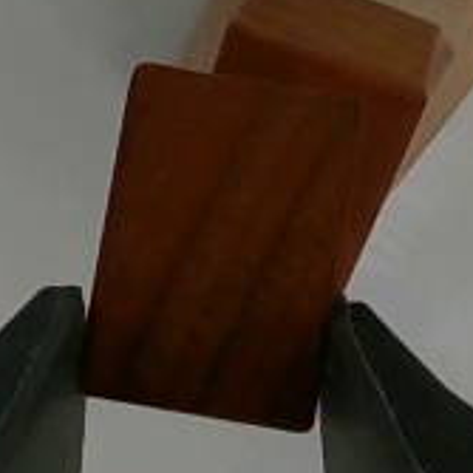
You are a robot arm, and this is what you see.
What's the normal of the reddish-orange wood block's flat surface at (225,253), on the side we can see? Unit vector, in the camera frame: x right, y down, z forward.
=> (-0.01, -0.01, -1.00)
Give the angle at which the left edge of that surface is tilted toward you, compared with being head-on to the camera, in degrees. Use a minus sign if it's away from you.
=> -1
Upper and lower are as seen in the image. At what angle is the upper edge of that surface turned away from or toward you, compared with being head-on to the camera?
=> toward by 1 degree
